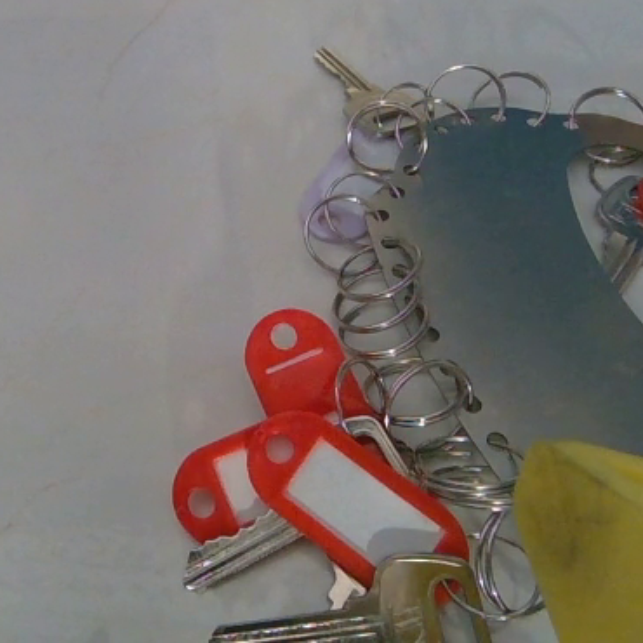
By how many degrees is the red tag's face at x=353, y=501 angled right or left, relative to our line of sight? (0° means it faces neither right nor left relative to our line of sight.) 5 degrees right
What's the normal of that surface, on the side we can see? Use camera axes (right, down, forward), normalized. x=0.05, y=-0.25, z=-0.97
